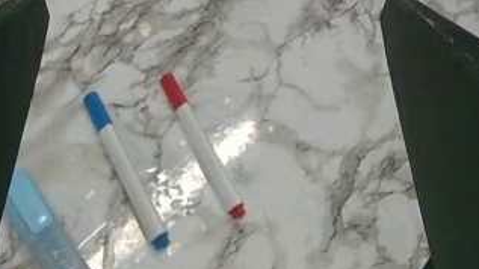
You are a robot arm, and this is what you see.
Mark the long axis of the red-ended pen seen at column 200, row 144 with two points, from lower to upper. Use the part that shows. column 239, row 219 and column 164, row 74
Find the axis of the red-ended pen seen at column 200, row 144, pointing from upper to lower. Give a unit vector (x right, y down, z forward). (0.49, 0.85, -0.19)
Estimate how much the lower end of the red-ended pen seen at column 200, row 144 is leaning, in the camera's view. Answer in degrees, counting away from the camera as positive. -12
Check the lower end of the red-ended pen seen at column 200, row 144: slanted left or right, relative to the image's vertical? Right
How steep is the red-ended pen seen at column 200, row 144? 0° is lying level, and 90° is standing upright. 4 deg
